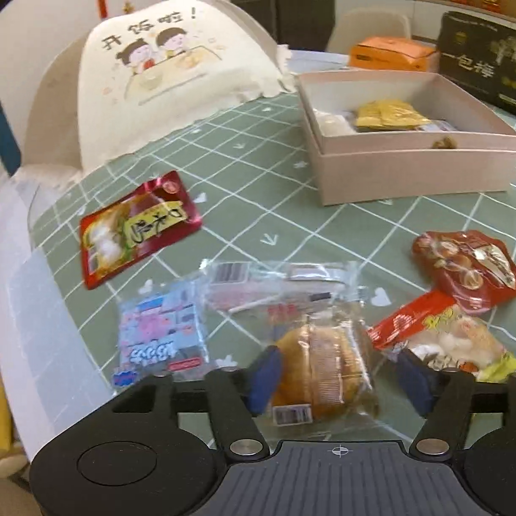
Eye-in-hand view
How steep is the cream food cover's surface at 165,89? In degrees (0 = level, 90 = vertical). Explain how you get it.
Normal (right, down, forward): [0.27, 0.10, -0.96]
Up: [-0.20, -0.66, -0.73]
Result: 55°.
